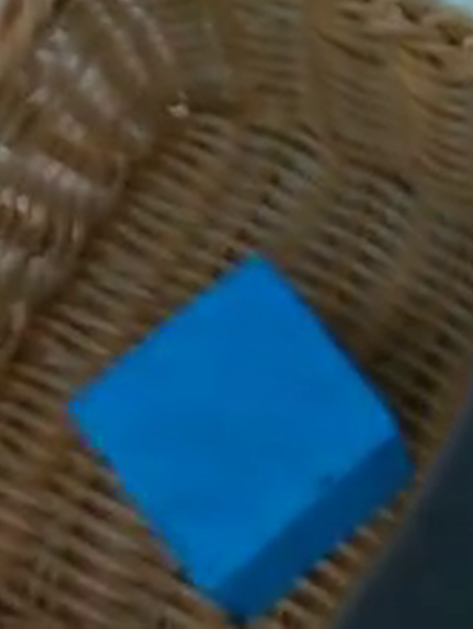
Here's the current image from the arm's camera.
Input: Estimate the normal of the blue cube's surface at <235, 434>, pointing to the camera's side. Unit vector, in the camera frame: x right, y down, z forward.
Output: [-0.16, -0.28, -0.95]
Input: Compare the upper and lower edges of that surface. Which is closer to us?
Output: The lower edge.
